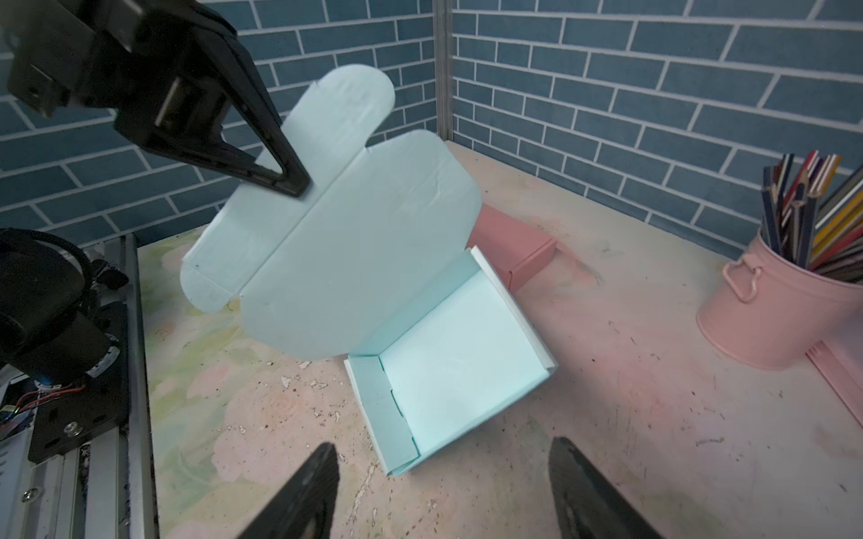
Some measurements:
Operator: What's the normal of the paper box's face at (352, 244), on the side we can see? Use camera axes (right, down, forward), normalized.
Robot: [0.13, 0.52, -0.85]
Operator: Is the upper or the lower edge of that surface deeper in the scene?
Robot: Lower
